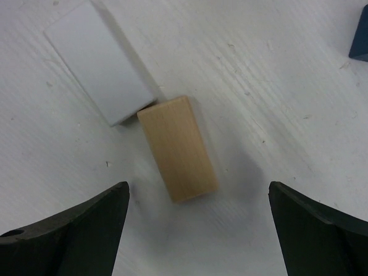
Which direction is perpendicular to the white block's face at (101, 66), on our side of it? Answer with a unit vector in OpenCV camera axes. (0.00, 0.16, -0.99)
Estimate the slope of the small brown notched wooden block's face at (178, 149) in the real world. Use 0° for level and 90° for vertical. 3 degrees
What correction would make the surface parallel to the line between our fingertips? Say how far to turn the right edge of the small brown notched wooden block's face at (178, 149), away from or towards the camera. turn it towards the camera by 5 degrees
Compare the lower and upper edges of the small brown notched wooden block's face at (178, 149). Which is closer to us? the upper edge
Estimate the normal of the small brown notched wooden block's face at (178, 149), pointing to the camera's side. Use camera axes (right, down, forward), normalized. (0.01, 0.16, -0.99)
